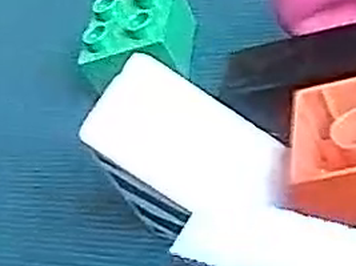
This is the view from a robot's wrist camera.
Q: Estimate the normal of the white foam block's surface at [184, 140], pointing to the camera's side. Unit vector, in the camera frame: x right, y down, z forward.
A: [0.21, -0.36, -0.91]
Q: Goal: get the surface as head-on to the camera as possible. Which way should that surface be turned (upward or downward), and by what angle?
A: turn it downward by 21 degrees
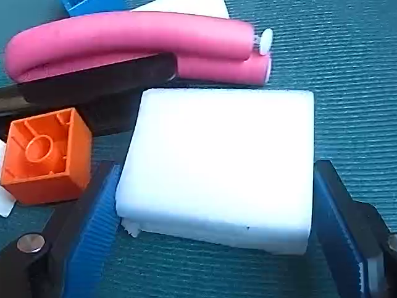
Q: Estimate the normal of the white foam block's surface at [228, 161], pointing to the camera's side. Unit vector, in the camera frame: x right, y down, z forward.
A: [-0.15, -0.45, -0.88]
